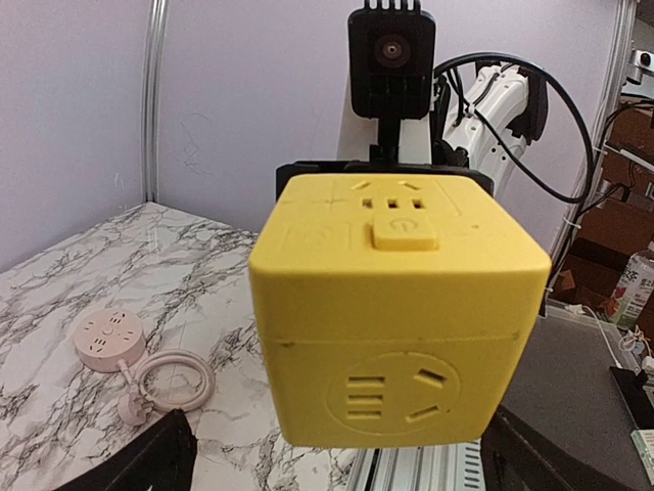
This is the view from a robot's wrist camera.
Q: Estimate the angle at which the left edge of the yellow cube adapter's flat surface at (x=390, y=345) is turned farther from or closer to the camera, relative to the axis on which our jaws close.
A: 2 deg farther
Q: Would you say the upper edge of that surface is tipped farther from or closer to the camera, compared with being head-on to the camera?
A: Closer
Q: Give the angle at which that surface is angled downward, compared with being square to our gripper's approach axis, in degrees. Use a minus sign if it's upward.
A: 3
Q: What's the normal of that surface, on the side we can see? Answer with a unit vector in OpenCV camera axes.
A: [-0.06, 0.45, -0.89]
